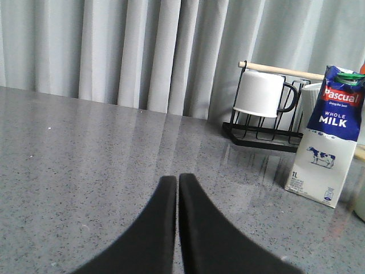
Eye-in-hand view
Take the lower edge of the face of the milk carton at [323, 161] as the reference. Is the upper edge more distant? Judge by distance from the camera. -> no
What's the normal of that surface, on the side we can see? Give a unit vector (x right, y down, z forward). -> x=-0.47, y=0.26, z=-0.85
